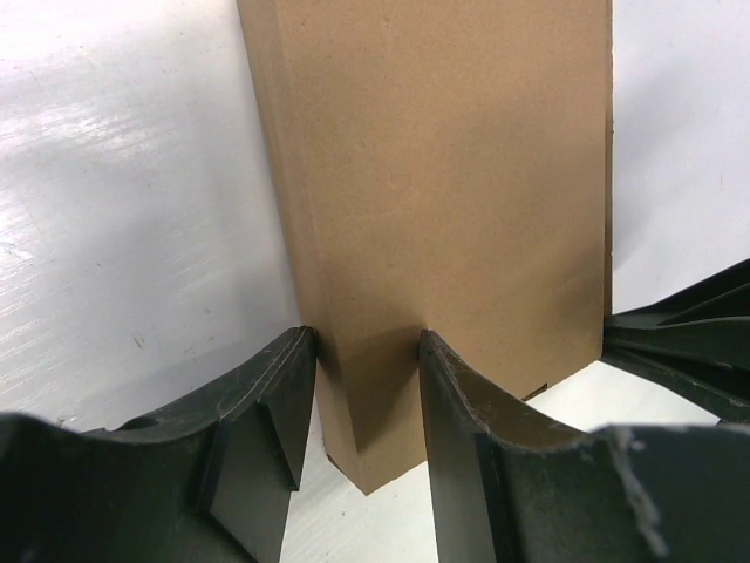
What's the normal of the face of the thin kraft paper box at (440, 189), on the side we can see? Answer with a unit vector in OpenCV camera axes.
[0.51, 0.18, -0.84]

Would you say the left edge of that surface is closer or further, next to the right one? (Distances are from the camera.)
closer

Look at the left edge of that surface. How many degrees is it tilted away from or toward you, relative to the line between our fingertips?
31° toward

